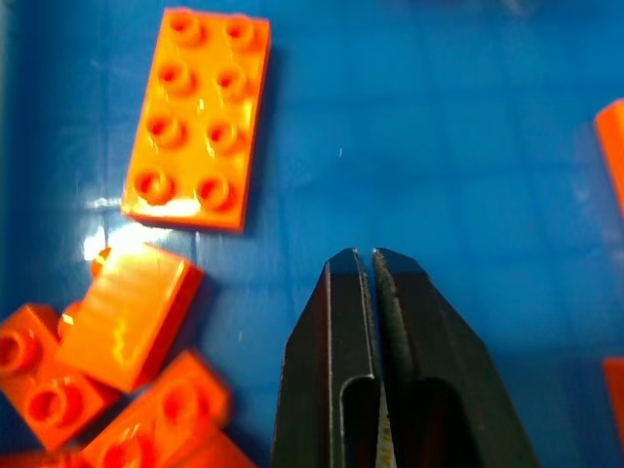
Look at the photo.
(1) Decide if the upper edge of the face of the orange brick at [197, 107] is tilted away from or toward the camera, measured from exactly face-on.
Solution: away
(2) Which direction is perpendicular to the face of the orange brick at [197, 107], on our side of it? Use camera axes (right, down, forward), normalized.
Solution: x=0.12, y=-0.19, z=-0.97
